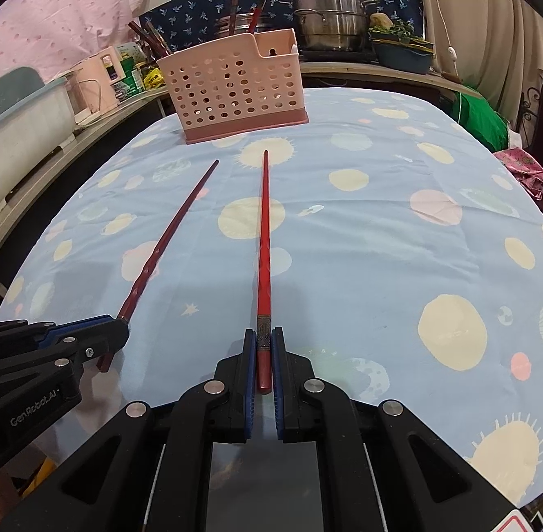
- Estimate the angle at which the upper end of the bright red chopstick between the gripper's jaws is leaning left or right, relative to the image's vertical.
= 0 deg
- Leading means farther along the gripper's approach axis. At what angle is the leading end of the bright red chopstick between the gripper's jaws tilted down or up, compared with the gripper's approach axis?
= 36 deg up
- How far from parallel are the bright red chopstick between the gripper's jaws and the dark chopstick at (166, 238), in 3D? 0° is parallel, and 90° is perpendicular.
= 12 deg
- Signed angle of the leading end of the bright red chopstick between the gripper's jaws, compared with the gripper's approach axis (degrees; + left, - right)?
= 0
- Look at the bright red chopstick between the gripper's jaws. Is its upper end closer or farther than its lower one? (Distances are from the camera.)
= Farther
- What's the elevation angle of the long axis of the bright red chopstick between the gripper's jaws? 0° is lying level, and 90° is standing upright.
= 2 deg
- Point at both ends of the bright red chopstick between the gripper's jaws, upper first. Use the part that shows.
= (265, 149) and (263, 394)
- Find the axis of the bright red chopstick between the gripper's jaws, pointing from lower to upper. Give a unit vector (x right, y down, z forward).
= [-0.01, -0.76, 0.66]
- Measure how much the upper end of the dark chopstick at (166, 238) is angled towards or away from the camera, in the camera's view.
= 39 deg away
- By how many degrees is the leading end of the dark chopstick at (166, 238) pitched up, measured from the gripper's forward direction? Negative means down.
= 40
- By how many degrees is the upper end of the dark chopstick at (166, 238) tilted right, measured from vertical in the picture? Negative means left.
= 31
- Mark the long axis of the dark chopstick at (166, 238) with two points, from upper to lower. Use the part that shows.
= (218, 160) and (122, 321)
